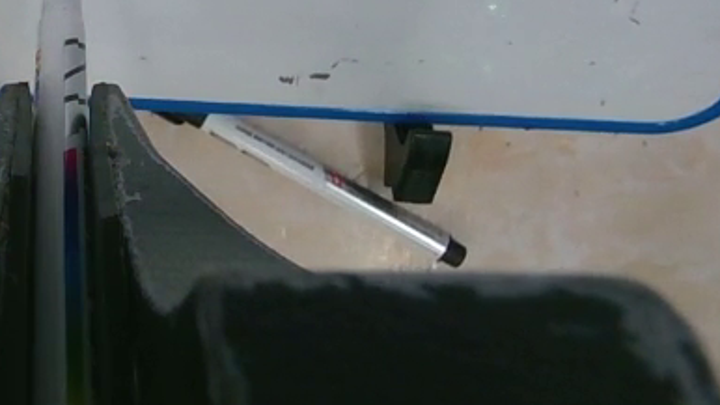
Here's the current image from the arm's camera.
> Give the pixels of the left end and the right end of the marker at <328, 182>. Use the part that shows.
<204, 117> and <465, 255>
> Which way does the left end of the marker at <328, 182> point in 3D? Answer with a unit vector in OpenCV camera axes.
(-0.85, -0.44, -0.31)
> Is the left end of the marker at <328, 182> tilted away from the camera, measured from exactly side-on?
No
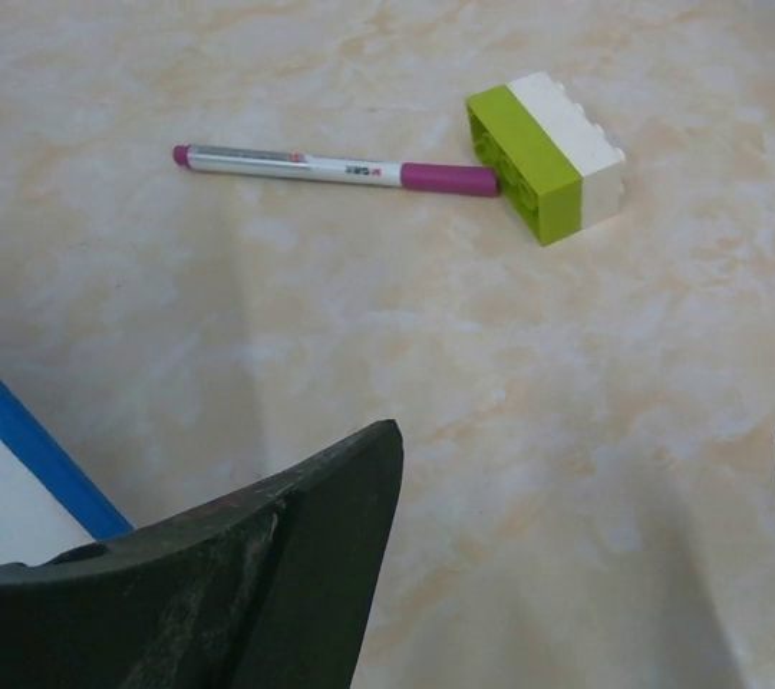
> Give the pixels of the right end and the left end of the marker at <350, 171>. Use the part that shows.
<499, 183> and <174, 156>
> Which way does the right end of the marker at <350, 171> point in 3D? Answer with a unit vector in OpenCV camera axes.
(0.94, 0.09, -0.34)
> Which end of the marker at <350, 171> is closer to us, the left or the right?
The right end
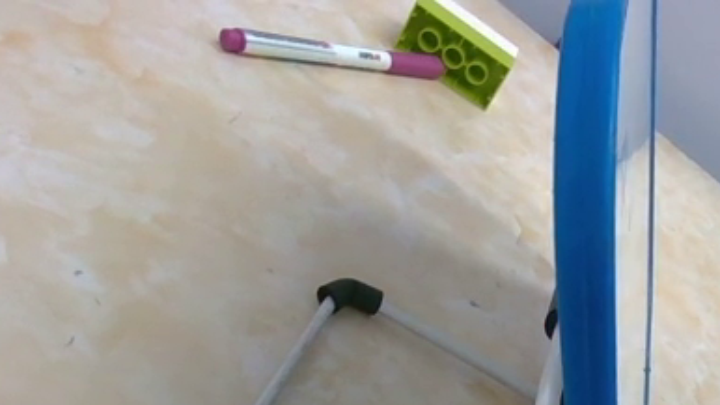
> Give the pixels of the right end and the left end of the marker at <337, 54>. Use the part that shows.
<444, 69> and <221, 38>
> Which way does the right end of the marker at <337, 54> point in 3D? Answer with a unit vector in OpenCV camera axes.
(0.74, -0.06, 0.66)
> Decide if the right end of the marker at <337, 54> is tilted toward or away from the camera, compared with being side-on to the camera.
Away from the camera
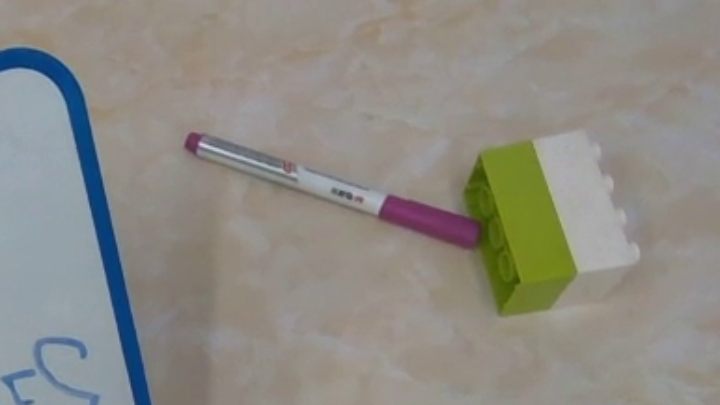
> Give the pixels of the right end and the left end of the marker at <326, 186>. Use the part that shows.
<479, 237> and <185, 140>
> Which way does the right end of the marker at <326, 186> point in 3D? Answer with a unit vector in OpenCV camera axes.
(0.92, 0.37, -0.15)
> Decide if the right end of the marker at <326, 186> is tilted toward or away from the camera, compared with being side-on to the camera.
Toward the camera
